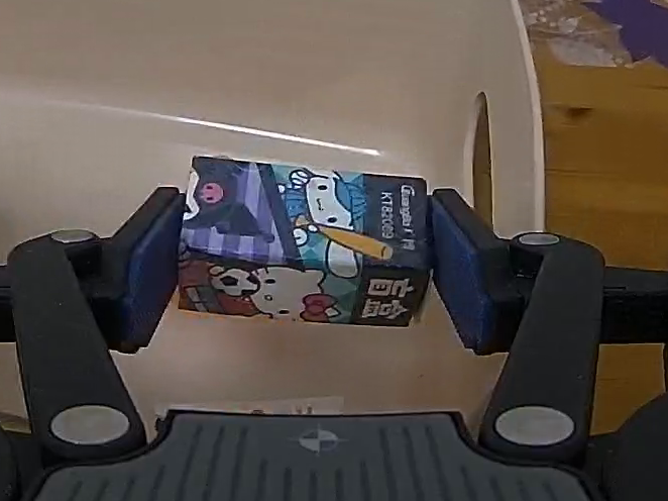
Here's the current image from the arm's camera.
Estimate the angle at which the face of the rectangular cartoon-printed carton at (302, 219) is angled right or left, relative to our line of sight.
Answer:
9° right
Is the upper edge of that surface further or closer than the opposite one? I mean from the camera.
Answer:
further
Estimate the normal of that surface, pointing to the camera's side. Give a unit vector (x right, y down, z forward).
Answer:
(0.16, -0.53, -0.83)
